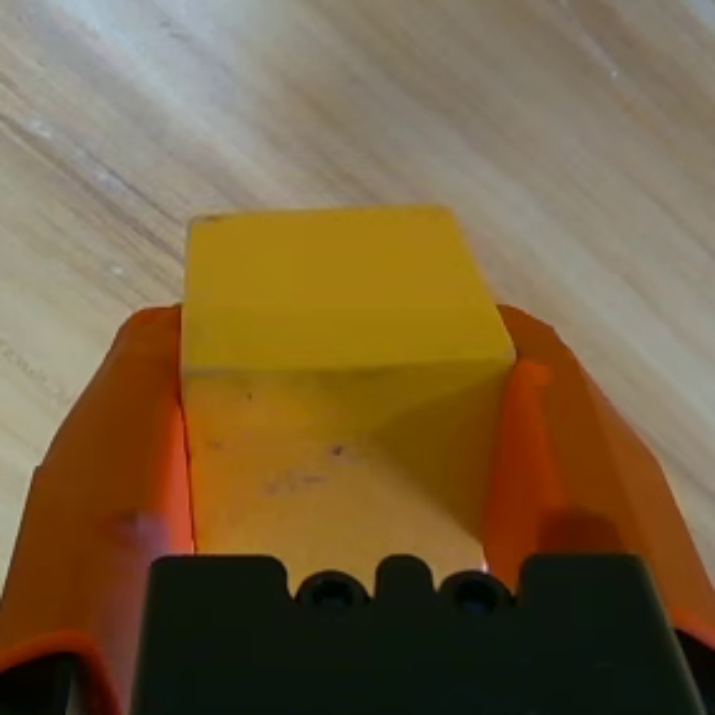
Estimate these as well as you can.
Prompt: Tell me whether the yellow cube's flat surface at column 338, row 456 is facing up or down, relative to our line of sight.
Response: down

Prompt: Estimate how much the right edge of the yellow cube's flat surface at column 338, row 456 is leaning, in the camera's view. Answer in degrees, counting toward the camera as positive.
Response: -5

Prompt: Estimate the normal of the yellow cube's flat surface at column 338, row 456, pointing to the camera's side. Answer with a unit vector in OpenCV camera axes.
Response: x=0.09, y=0.60, z=-0.79

